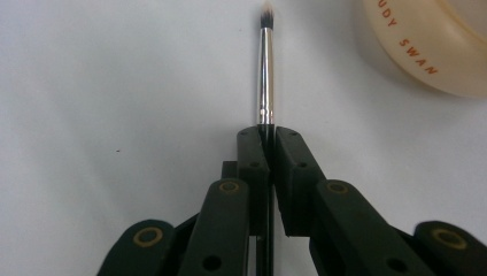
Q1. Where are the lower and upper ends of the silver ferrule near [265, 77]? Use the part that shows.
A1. [265, 123] and [265, 28]

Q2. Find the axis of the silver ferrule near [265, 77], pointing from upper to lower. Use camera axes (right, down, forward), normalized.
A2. (0.00, 1.00, 0.00)

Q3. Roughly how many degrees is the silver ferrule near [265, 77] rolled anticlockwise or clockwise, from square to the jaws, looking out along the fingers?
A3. 0 deg

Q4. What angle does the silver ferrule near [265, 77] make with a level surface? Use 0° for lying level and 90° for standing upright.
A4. 2 deg

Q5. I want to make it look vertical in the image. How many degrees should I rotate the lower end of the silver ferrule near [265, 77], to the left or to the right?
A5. 0 deg

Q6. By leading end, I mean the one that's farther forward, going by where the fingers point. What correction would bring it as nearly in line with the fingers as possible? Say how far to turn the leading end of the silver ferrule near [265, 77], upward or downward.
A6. turn it down by 72 deg

